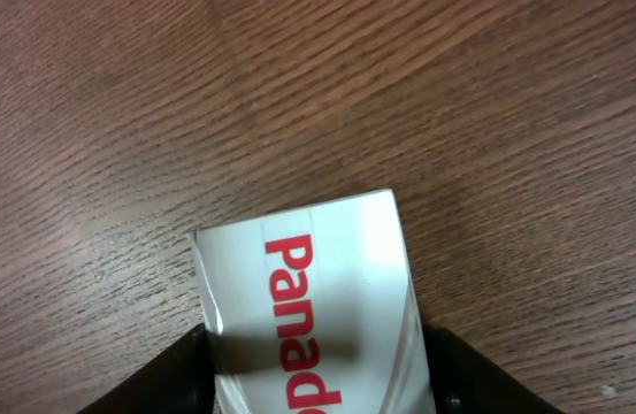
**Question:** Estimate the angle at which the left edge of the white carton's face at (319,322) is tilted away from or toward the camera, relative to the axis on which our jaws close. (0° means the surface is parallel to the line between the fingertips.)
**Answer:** 7° away

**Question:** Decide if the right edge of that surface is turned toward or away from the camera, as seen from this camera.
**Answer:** Toward

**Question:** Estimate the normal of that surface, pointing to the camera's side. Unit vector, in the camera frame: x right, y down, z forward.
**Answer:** [-0.16, 0.04, -0.99]

